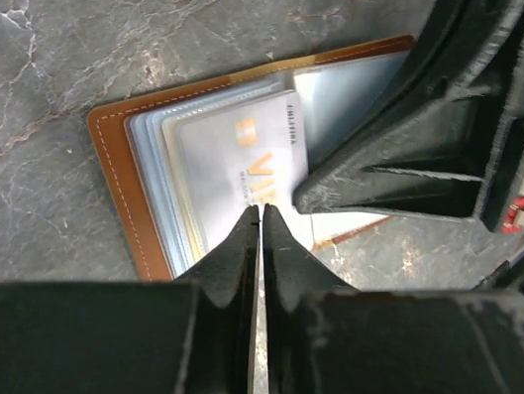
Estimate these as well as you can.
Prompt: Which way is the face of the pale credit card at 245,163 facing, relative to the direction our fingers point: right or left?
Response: Right

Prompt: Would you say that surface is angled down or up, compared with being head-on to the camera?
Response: Down

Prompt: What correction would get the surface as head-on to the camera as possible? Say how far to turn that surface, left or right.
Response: Turn it left by 28°

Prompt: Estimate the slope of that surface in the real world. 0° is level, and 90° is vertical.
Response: 4°

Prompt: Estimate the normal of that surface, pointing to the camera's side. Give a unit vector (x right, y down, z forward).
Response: [0.48, 0.39, -0.79]

